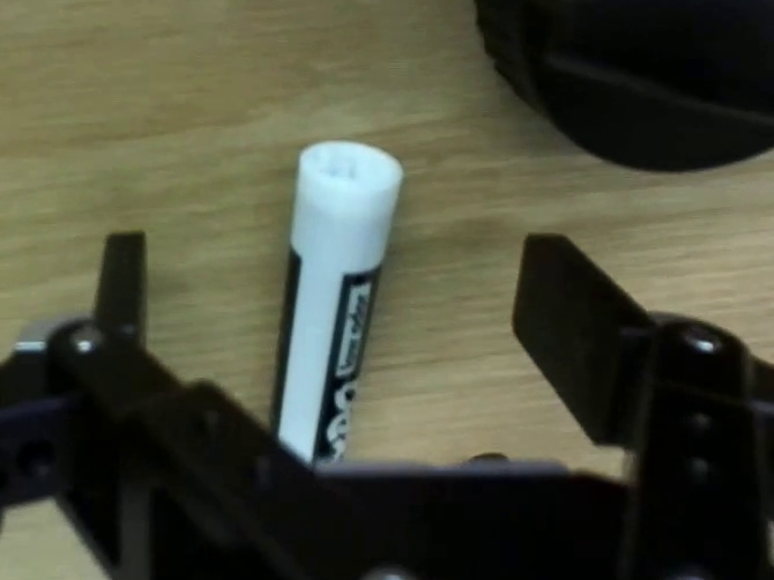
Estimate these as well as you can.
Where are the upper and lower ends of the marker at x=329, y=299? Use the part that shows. x=353, y=142 and x=304, y=462
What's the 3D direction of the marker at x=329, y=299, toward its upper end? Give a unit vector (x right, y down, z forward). x=0.17, y=-0.86, z=-0.48
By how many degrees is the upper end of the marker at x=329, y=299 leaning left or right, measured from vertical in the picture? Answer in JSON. {"direction": "right", "degrees": 9}
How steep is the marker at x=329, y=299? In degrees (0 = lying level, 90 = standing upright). 4 degrees
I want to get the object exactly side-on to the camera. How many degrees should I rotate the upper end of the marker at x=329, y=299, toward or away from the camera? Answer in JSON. {"turn": "away", "degrees": 31}
